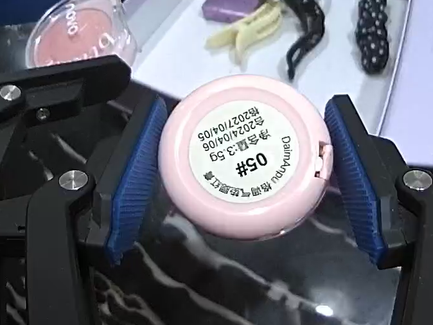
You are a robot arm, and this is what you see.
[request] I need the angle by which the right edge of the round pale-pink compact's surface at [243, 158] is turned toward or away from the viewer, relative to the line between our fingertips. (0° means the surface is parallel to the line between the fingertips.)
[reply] 6° toward
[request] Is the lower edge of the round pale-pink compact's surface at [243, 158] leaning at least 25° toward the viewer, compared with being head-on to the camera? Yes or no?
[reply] no
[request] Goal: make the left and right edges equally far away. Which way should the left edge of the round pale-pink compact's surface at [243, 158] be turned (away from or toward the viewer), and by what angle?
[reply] turn it 6° toward the viewer
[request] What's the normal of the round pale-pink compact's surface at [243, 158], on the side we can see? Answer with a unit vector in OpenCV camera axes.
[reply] x=-0.17, y=-0.23, z=-0.96
